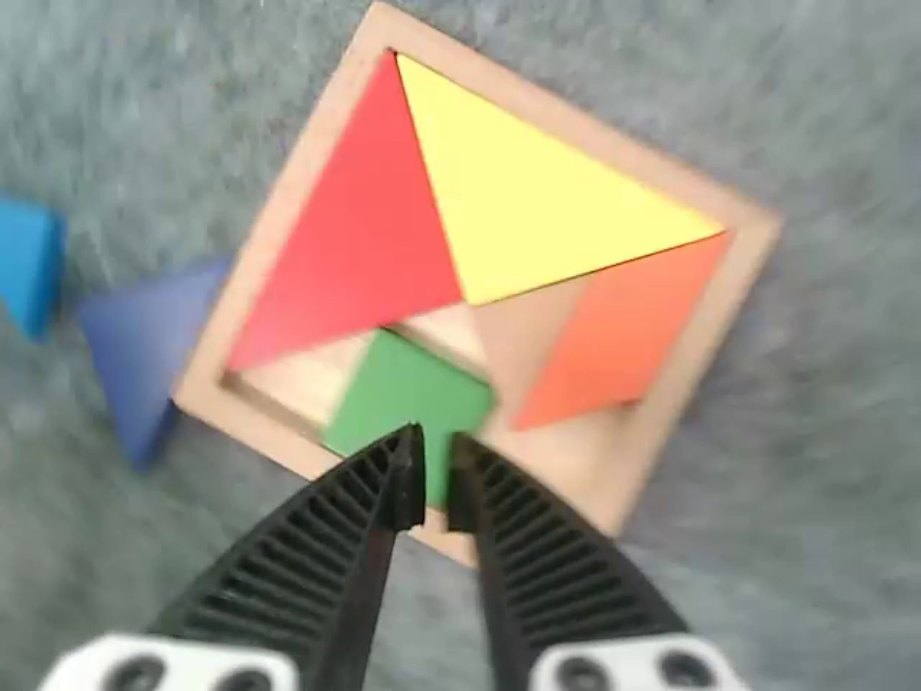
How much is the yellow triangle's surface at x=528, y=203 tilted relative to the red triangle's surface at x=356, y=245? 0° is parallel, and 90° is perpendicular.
1°

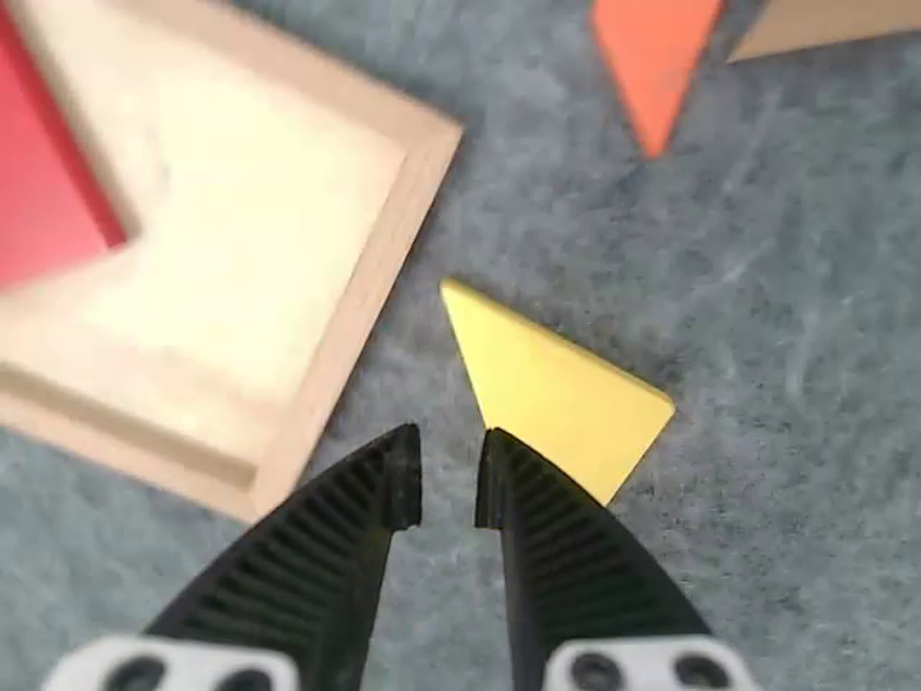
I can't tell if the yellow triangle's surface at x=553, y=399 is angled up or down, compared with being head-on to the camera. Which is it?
down

